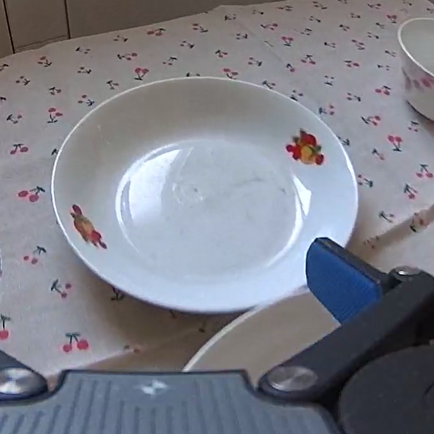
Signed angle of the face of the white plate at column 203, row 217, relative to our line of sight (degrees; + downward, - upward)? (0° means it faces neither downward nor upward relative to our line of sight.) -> -37
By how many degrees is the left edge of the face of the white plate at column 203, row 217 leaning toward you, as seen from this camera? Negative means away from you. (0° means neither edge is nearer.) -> 4
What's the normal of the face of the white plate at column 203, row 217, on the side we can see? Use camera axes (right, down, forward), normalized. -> [0.07, -0.61, -0.79]
